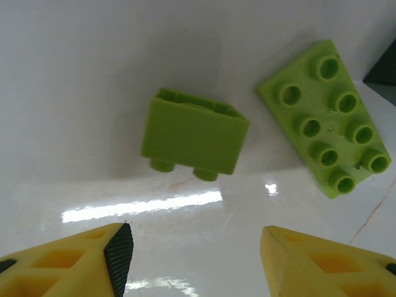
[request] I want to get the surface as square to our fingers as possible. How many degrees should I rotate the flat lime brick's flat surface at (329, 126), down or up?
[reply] turn it down by 5 deg
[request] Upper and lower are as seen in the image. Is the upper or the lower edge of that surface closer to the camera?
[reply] the upper edge
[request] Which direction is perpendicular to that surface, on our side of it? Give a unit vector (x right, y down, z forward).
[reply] (0.01, 0.36, -0.93)
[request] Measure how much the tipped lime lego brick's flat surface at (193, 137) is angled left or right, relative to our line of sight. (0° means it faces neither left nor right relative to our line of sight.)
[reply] right by 2 deg
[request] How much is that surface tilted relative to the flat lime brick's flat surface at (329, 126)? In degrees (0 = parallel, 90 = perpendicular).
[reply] 2 deg
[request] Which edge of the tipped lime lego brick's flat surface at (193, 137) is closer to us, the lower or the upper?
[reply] the upper edge
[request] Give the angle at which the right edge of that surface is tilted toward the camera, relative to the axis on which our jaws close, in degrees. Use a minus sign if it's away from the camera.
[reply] -3
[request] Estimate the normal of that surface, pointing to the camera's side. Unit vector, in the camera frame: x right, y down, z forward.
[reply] (0.05, 0.35, -0.94)
